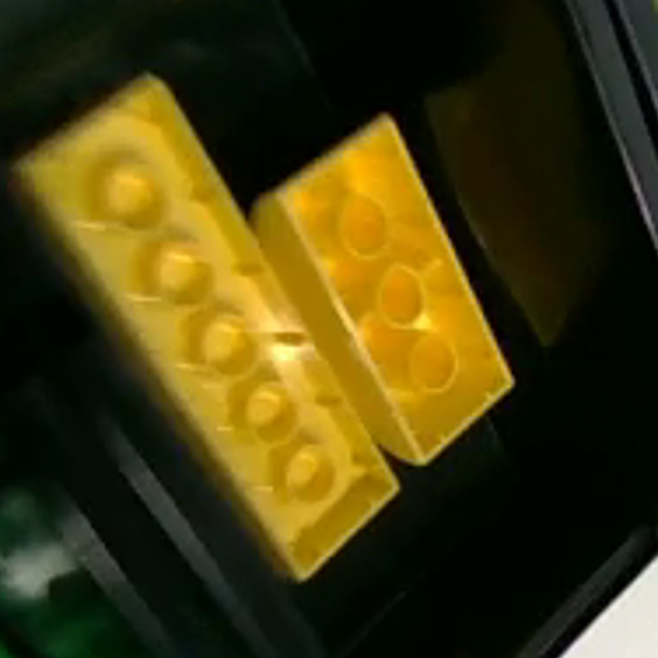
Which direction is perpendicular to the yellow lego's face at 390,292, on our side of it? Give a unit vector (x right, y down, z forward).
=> (0.46, 0.08, -0.89)
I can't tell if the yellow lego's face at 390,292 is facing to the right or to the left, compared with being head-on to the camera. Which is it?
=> to the right
